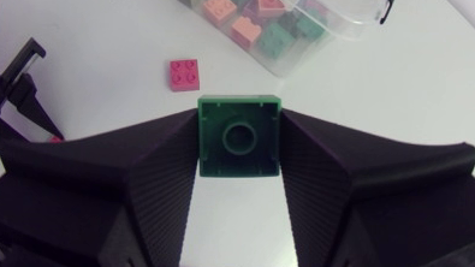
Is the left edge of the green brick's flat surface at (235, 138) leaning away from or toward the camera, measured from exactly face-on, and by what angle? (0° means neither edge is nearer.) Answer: 1° away from the camera
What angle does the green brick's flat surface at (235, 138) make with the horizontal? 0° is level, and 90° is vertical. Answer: 24°
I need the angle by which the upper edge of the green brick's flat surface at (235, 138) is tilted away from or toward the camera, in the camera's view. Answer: 15° toward the camera
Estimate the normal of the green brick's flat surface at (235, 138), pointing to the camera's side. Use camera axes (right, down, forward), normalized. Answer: (-0.02, 0.24, -0.97)
